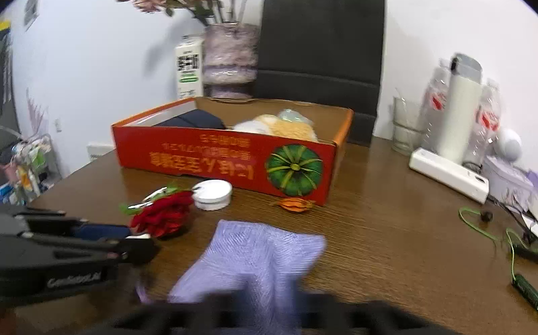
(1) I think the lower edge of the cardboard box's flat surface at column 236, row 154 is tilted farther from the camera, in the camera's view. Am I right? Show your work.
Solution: Normal (right, down, forward): [-0.34, 0.42, -0.84]
Result: yes
